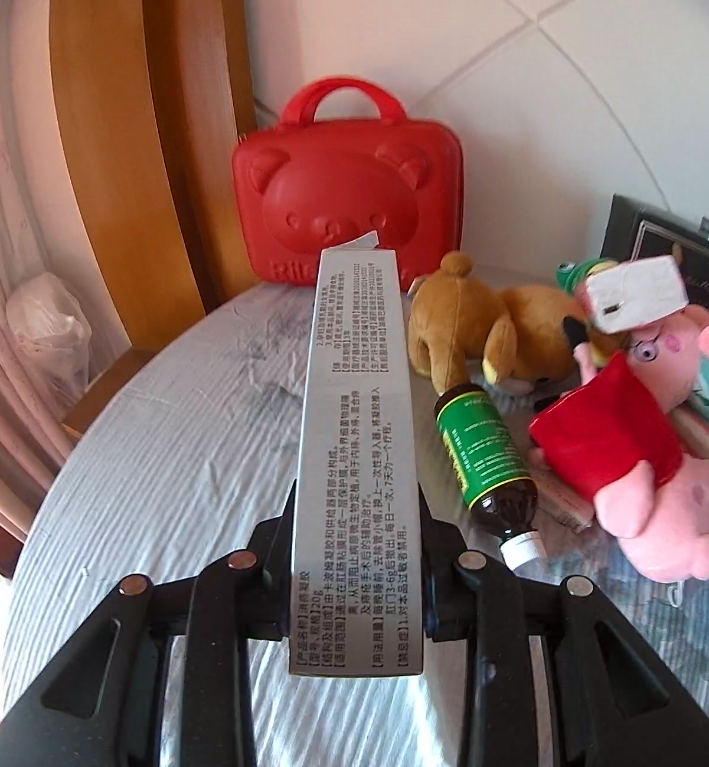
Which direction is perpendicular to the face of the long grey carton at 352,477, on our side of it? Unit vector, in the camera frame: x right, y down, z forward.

[0.03, -0.53, -0.85]

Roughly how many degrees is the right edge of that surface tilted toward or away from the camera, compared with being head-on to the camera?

2 deg away.

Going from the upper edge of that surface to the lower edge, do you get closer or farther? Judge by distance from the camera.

Closer.

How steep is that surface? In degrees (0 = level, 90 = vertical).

16 deg.

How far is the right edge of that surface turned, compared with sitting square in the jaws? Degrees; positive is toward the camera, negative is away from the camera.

-1

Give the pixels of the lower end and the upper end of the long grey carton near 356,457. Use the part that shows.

351,678 and 359,234

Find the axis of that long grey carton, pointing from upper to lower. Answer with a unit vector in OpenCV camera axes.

[-0.02, 0.85, -0.53]

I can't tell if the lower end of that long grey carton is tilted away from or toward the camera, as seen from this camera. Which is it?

Toward.

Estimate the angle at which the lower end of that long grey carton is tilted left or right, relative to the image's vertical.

1 deg left.

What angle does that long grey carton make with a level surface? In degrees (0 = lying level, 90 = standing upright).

15 deg.

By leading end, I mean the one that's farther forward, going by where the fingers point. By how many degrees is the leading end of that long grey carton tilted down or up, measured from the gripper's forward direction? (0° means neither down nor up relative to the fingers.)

45 deg up.

